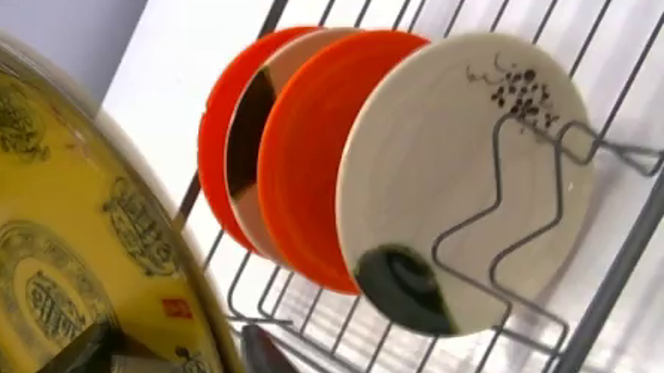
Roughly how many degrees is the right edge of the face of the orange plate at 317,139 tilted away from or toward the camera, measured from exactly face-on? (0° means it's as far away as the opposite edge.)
27° away from the camera
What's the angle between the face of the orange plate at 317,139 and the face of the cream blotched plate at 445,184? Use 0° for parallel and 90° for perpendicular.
0°
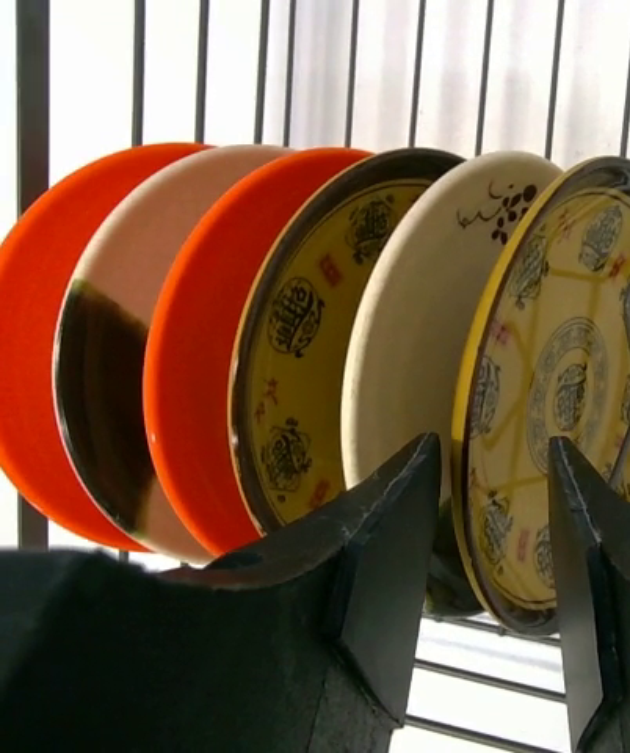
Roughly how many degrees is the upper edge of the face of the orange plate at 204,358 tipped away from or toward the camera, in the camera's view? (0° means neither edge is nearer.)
6° toward the camera
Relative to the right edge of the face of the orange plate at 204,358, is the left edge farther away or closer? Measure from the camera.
Closer
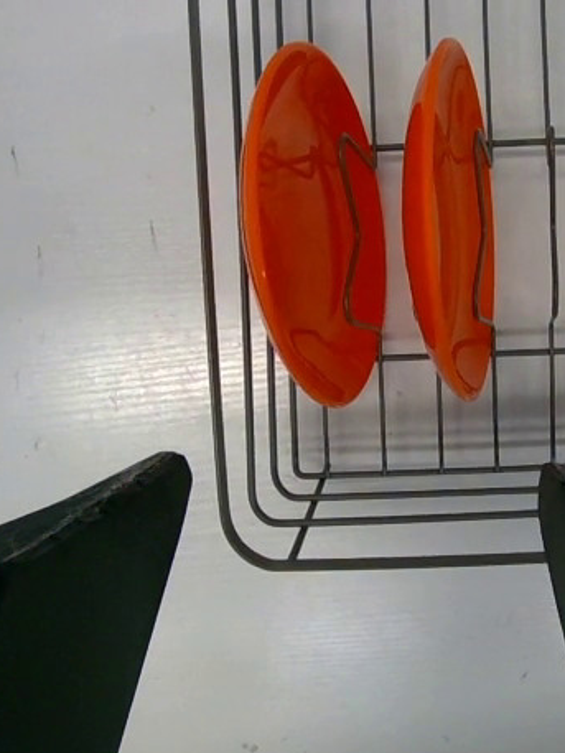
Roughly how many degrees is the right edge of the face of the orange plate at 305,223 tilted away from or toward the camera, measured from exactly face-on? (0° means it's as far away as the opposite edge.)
66° away from the camera
